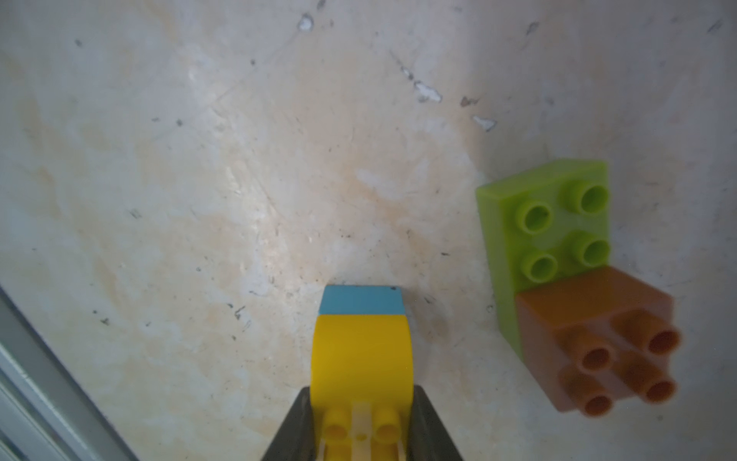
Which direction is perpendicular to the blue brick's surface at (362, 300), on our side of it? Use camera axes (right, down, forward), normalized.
x=0.02, y=-0.96, z=-0.26
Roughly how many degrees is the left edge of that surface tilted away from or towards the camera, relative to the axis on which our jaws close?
1 degree towards the camera.
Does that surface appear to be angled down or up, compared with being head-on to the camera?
Up.
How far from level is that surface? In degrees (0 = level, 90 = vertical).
87 degrees.
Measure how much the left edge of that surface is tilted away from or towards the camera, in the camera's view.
2 degrees towards the camera.
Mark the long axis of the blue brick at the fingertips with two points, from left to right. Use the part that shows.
(318, 300) and (404, 300)
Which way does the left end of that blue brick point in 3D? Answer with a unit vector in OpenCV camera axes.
x=-1.00, y=-0.01, z=-0.04
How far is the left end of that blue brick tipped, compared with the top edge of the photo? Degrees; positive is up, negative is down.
0
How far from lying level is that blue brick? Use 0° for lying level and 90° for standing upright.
2 degrees.
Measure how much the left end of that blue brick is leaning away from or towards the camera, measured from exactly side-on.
1 degree towards the camera.
